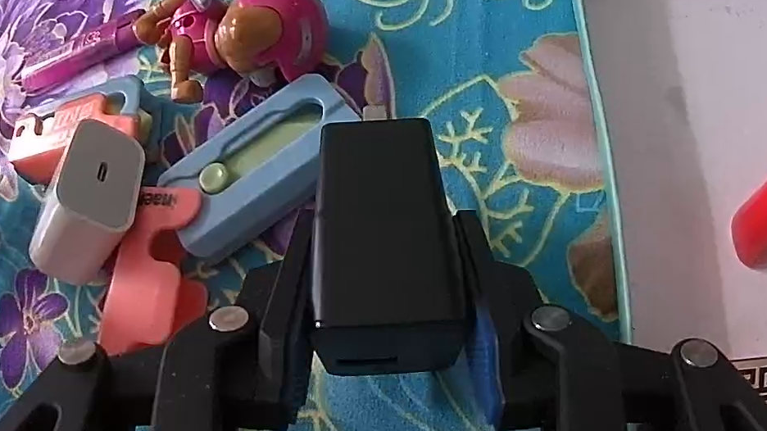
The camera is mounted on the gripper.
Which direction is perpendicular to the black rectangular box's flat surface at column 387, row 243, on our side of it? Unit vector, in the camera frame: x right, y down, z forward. [-0.05, -0.58, -0.81]
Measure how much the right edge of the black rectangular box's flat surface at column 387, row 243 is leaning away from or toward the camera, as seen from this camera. 3 deg toward
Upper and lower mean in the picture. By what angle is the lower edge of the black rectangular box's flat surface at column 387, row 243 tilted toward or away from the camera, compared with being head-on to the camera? 32 deg toward
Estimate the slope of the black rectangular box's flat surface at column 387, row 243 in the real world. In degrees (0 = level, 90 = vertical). 17 deg
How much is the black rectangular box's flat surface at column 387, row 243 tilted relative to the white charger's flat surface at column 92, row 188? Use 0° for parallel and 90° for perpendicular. 48 deg
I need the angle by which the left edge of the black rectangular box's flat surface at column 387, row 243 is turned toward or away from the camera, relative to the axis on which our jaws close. 3 deg away
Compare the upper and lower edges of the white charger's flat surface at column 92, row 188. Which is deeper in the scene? upper
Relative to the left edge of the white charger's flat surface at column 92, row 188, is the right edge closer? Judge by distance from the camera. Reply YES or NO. NO
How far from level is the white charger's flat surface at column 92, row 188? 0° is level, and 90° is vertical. 59 deg
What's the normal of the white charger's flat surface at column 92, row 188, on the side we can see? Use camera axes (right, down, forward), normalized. [0.69, -0.53, -0.50]
